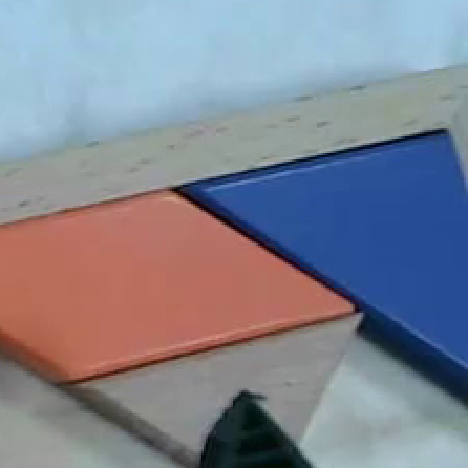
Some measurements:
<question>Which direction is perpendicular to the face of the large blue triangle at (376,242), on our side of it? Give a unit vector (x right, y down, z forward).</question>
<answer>x=0.50, y=-0.15, z=-0.85</answer>
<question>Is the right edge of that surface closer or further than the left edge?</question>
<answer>further</answer>
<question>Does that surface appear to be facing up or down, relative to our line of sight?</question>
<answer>up</answer>
